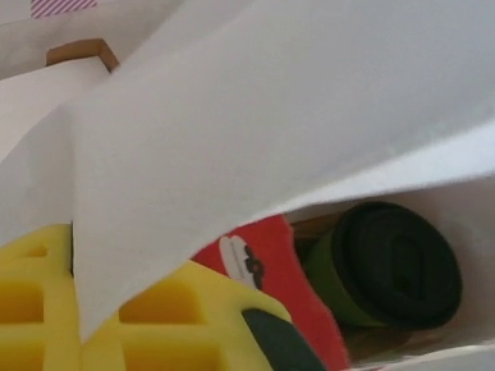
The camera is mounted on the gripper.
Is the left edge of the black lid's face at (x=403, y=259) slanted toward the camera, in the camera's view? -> Yes.
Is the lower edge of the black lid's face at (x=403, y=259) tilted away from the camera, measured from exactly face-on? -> No.
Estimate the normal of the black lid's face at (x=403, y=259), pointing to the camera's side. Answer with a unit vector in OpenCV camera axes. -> (0.26, -0.37, -0.89)
